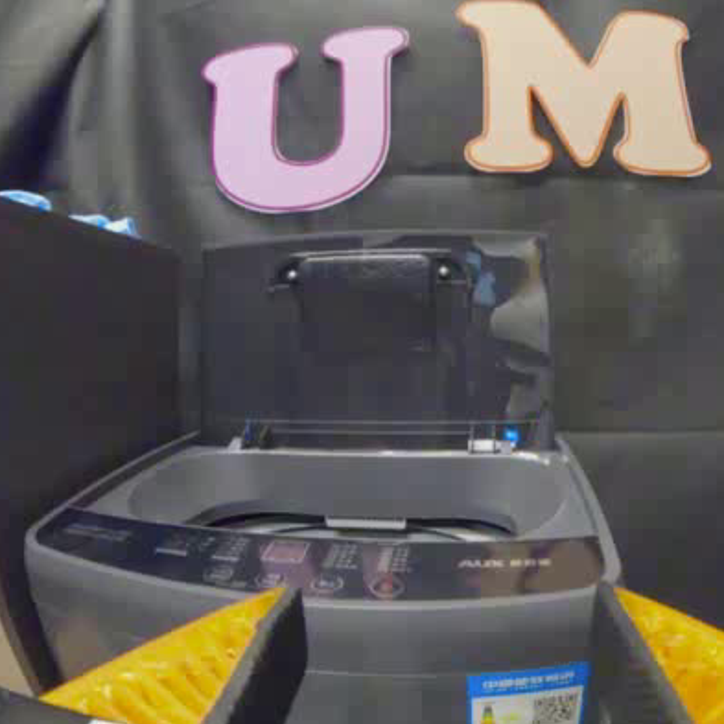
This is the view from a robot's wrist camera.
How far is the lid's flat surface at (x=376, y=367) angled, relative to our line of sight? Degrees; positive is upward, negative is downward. -3
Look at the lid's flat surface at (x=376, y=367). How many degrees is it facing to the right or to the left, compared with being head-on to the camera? 10° to the left
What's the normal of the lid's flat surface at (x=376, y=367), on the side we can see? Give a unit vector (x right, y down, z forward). [-0.20, 0.03, -0.98]
